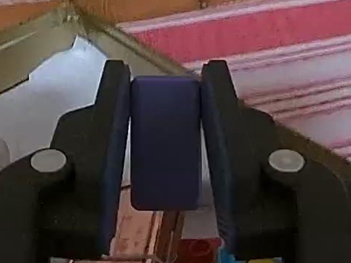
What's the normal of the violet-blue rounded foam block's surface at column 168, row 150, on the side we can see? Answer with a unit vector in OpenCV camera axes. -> [-0.04, 0.34, -0.94]
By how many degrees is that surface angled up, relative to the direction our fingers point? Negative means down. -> 17
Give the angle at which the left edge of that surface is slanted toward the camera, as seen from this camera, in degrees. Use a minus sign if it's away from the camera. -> -3
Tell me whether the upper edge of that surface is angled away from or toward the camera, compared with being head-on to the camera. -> Toward
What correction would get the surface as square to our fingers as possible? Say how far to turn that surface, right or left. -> Turn it 4° right
